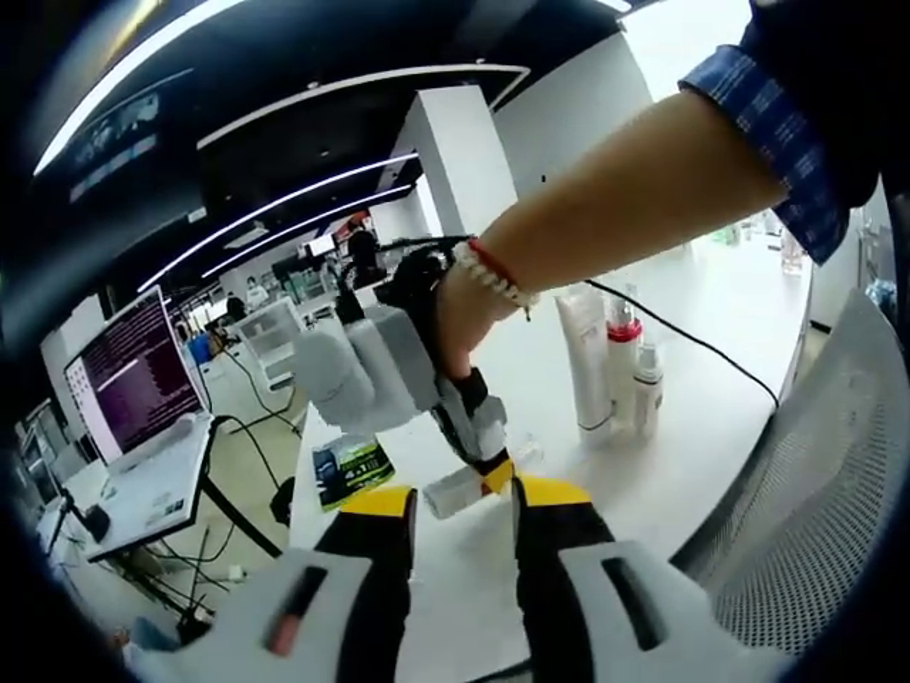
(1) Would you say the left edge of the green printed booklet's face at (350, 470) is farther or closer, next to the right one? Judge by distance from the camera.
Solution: Farther.
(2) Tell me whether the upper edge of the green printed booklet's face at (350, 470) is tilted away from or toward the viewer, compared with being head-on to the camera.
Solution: Away.
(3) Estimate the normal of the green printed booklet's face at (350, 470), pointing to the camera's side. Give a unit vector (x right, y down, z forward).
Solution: x=-0.28, y=-0.88, z=-0.38
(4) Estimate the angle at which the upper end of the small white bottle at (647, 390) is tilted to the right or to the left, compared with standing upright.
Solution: 1° right.
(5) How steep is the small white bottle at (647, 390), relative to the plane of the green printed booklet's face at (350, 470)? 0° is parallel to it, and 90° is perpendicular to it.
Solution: 88°.
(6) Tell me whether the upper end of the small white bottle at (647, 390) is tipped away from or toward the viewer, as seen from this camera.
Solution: Toward.
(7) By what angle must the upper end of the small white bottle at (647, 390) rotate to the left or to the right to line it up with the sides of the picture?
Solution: Turn it 4° left.
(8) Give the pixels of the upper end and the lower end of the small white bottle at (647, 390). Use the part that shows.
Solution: (649, 342) and (642, 438)
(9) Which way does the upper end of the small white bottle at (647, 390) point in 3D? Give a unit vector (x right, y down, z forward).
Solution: x=-0.27, y=-0.89, z=-0.36
